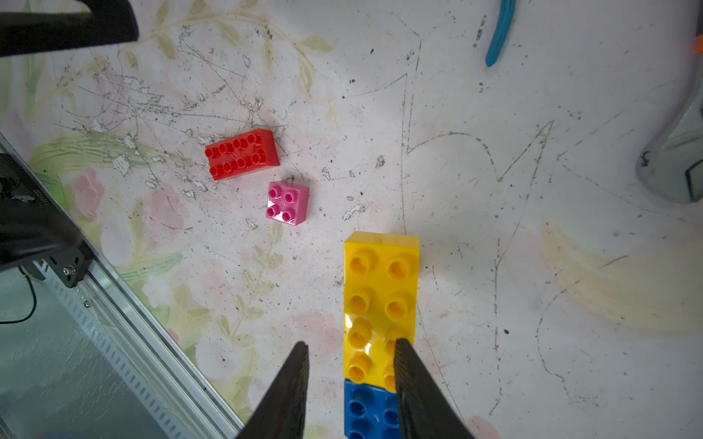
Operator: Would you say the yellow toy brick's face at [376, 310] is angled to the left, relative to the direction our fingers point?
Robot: yes
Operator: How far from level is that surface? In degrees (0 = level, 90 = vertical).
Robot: 3°
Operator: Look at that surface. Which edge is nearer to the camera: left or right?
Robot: the right edge
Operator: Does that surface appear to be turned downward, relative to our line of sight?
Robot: yes
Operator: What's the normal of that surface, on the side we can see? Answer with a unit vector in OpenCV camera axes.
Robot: (-0.21, 0.18, -0.96)
